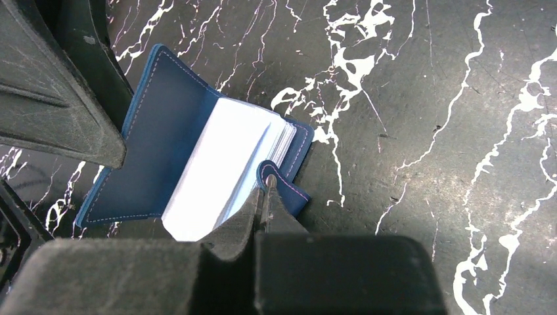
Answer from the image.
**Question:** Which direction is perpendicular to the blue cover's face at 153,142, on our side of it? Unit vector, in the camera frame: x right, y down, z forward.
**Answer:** [0.82, 0.40, -0.41]

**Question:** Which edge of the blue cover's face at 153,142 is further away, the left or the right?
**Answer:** right

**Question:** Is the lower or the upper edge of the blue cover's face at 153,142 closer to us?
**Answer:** upper

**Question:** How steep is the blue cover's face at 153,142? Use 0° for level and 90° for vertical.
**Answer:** 85°

